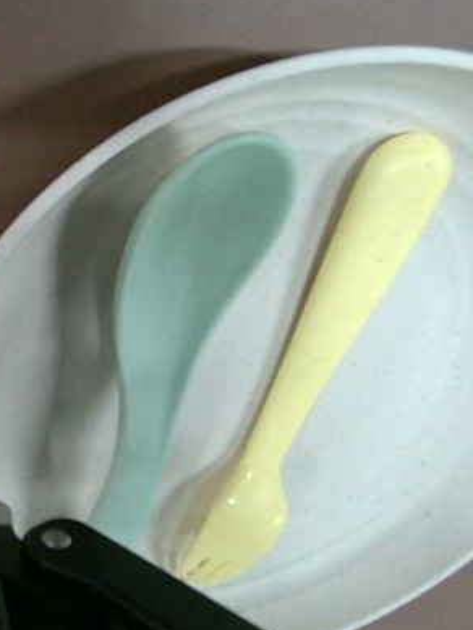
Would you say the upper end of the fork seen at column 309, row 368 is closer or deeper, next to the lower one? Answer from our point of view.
Closer.
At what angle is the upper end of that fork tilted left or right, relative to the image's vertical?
Right by 25 degrees.
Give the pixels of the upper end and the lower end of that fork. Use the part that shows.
column 420, row 132 and column 202, row 593
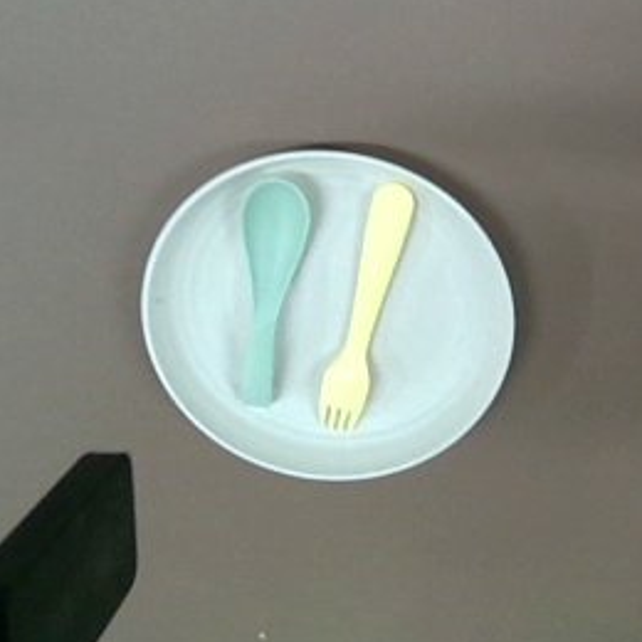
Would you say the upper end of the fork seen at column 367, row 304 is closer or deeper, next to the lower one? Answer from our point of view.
Closer.
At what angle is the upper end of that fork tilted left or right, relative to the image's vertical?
Right by 15 degrees.
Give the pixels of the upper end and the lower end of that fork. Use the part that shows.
column 399, row 183 and column 334, row 430
